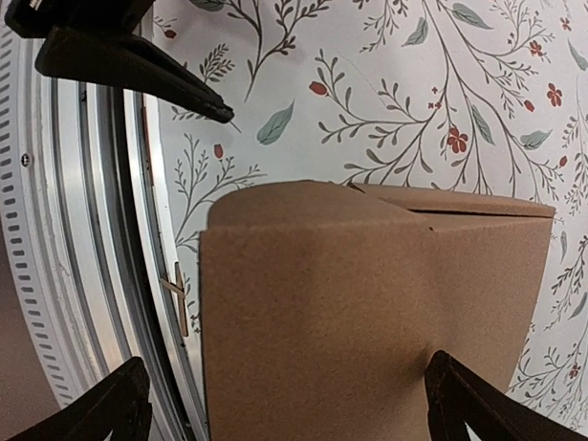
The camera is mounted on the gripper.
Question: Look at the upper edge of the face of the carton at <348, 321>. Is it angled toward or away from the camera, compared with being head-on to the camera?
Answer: toward

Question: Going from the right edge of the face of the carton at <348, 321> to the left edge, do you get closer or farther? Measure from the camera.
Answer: closer

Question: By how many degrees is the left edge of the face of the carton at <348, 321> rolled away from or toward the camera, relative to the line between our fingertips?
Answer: toward by 20°

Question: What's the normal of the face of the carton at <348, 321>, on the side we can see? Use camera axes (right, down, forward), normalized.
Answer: x=0.36, y=0.15, z=-0.92

